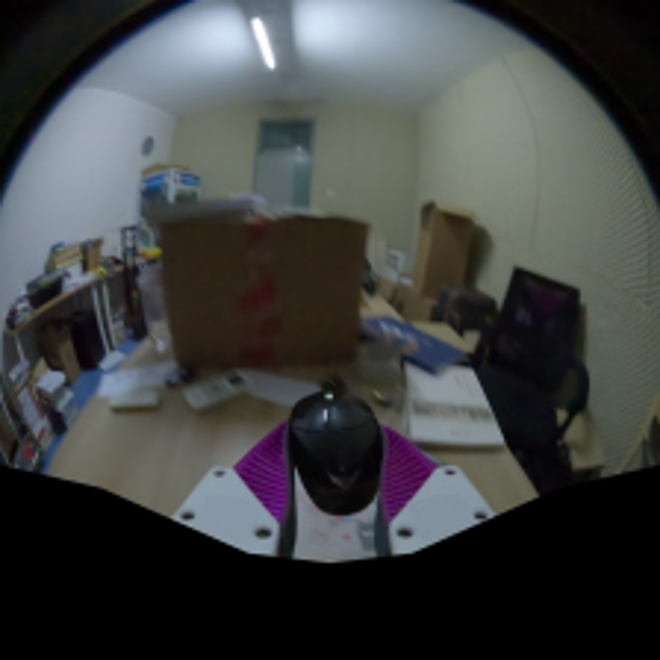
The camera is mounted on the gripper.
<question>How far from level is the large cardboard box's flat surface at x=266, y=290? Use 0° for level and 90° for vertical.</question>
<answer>89°</answer>
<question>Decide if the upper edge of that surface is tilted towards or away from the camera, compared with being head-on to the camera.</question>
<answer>towards</answer>
